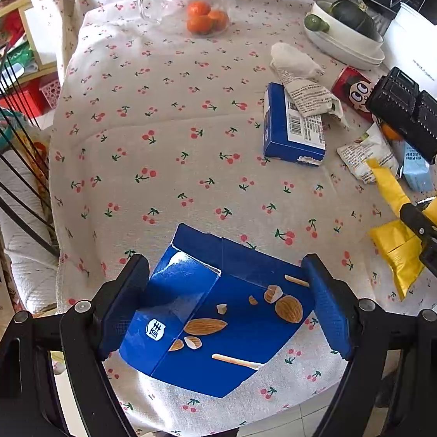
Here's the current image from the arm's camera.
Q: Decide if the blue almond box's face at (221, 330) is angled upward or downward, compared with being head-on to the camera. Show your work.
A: Normal (right, down, forward): [-0.01, 0.17, -0.99]
Result: down
